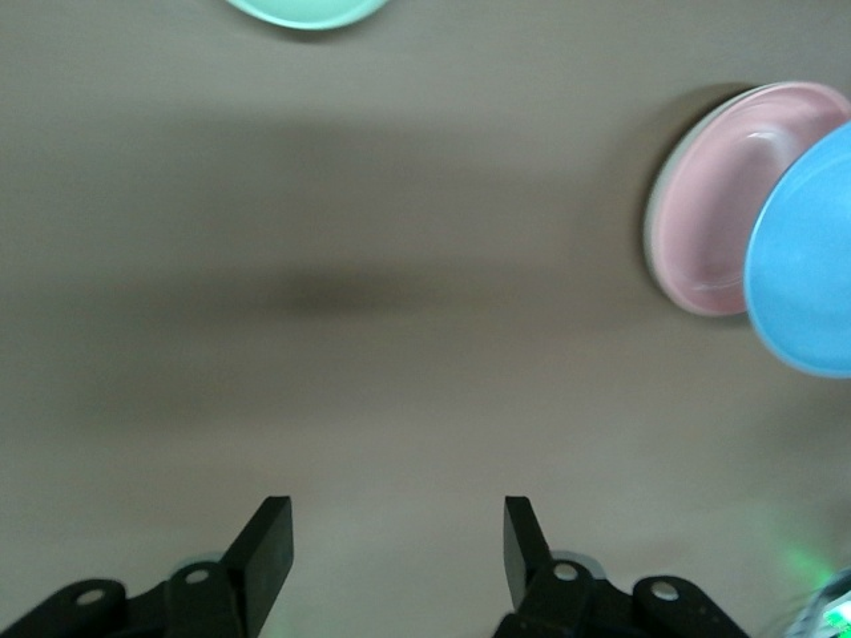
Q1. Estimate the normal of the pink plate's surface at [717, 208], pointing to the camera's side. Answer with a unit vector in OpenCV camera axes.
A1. [0.25, 0.43, -0.87]

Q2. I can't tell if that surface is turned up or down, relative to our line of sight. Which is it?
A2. Down.

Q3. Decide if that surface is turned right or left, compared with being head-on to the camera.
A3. Right.

